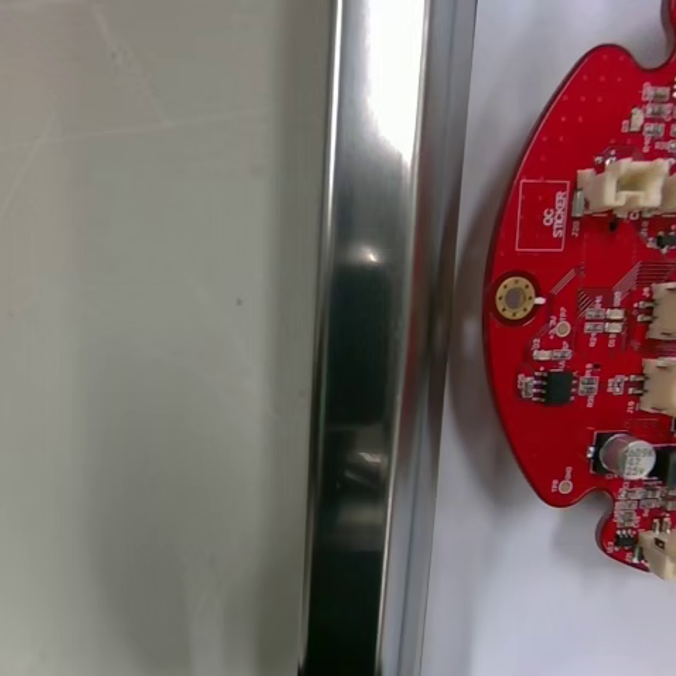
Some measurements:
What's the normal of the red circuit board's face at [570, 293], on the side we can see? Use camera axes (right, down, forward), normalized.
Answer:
[0.11, 0.07, -0.99]
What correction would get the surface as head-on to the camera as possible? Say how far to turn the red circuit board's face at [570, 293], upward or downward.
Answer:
Turn it 1° upward.
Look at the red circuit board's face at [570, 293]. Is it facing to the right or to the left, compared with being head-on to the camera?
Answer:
To the right.
